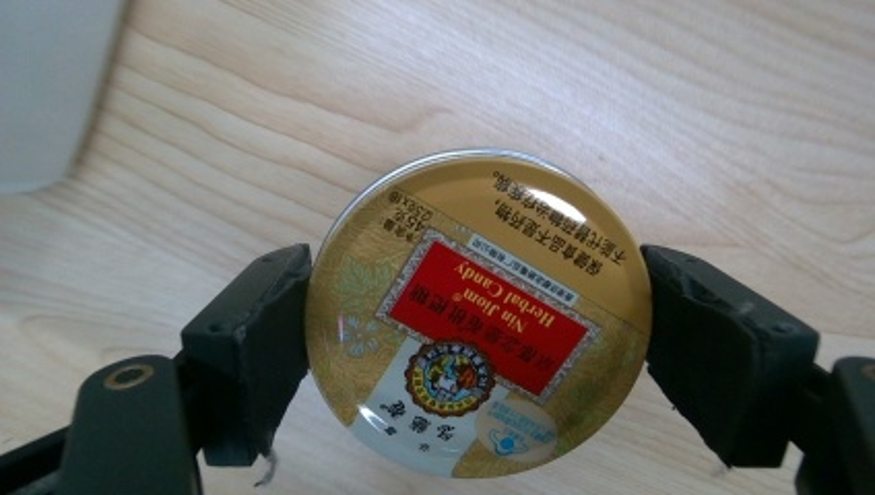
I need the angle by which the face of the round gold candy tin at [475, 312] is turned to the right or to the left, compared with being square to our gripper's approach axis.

Right by 1 deg

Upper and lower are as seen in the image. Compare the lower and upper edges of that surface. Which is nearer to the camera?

Upper

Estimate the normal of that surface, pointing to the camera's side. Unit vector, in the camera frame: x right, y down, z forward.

(0.03, 0.26, -0.97)

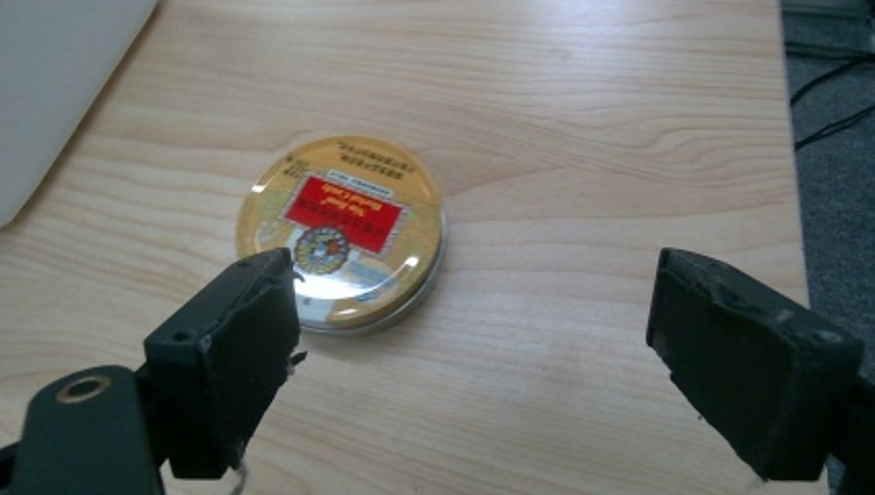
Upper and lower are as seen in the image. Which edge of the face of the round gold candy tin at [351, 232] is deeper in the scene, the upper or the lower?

Upper

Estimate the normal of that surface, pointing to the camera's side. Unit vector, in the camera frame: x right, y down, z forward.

(-0.06, -0.39, -0.92)

